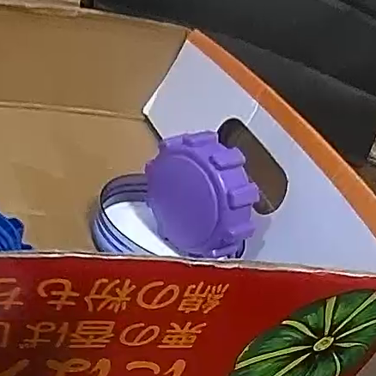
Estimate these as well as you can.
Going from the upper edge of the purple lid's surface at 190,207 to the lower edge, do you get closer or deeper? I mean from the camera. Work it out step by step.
Normal (right, down, forward): x=-0.66, y=0.19, z=-0.72
Result: Deeper
